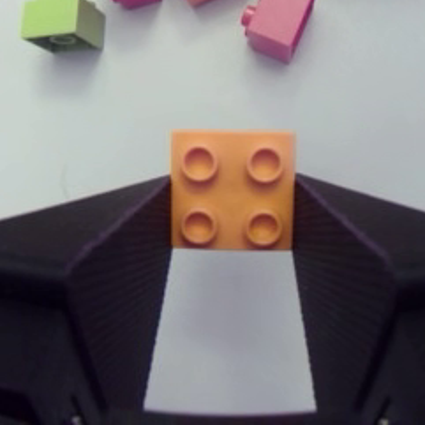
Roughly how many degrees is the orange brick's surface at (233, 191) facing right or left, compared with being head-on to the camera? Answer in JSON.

{"direction": "left", "degrees": 2}

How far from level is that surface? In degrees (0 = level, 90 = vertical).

11°

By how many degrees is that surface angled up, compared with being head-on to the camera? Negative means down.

5

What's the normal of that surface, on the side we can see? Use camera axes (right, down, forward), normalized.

[-0.08, -0.03, -1.00]

